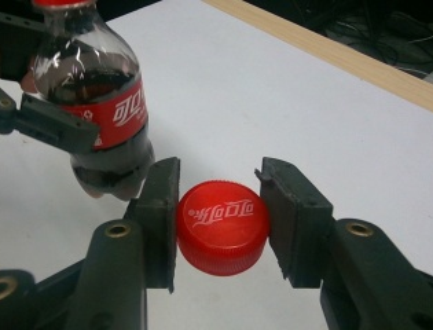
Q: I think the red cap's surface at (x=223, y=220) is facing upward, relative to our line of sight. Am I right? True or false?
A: true
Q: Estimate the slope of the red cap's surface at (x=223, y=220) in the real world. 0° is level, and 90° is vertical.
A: 7 degrees
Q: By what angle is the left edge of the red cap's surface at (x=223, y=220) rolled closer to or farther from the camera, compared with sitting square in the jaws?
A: 1 degree closer to the camera
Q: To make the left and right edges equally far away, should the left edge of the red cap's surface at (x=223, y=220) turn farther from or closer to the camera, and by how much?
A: turn it 7 degrees farther from the camera
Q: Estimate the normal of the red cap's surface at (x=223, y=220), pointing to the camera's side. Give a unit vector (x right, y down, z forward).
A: x=0.07, y=-0.71, z=-0.70
